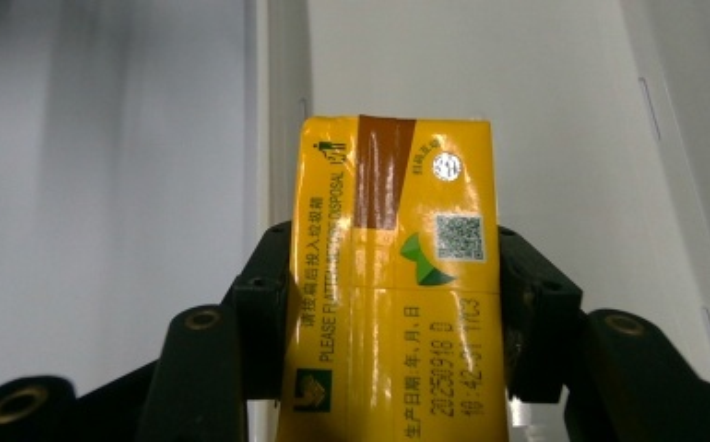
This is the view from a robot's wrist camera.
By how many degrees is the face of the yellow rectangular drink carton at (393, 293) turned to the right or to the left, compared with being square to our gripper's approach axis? left by 2°
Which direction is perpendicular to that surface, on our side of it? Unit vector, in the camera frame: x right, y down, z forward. x=-0.01, y=-0.28, z=-0.96
